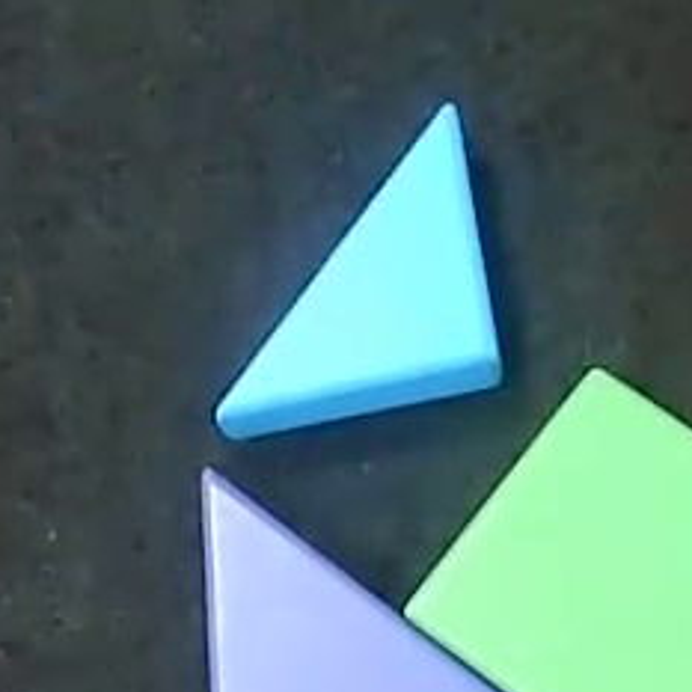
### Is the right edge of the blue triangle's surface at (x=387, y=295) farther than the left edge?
No

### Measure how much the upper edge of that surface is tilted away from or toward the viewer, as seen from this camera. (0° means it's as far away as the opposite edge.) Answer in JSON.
{"direction": "away", "degrees": 29}

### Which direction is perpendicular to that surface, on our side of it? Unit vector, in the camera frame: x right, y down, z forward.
x=-0.22, y=-0.45, z=-0.86

